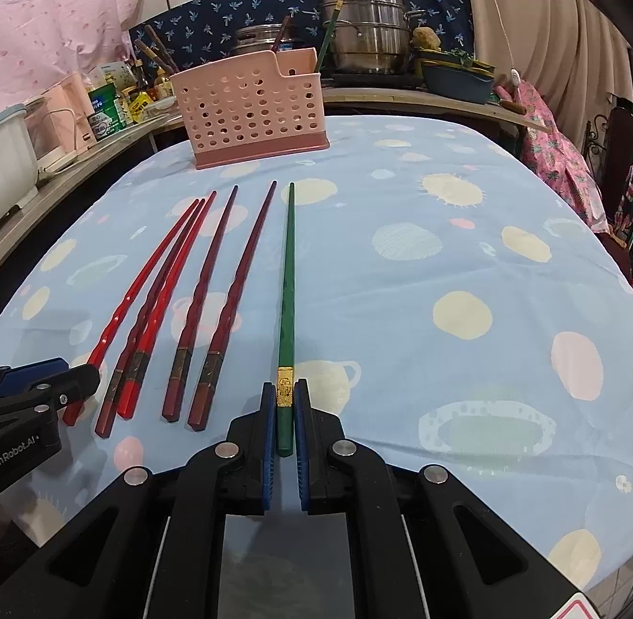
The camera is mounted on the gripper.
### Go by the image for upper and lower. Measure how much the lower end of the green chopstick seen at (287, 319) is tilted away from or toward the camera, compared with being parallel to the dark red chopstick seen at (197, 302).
0°

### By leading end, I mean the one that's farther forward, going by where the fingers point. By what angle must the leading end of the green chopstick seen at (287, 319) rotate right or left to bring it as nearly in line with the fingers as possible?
turn it 2° left

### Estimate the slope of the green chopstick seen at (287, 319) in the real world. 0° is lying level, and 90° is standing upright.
1°

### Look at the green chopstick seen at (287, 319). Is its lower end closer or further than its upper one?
closer

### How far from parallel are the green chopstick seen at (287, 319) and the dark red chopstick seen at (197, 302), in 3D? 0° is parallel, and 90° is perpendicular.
1°

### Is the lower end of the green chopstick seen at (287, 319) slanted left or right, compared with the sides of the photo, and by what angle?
2° left

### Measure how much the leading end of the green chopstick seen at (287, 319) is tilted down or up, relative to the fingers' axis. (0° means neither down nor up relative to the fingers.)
35° up

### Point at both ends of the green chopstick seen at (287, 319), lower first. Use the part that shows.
(282, 456) and (291, 183)

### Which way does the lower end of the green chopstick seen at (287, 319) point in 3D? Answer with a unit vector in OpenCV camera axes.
x=0.04, y=0.74, z=-0.68

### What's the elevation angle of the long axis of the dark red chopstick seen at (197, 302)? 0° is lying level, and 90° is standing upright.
1°

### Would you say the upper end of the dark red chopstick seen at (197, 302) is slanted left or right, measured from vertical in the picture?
right

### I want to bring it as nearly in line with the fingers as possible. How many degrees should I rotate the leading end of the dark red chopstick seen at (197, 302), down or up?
turn it 34° down

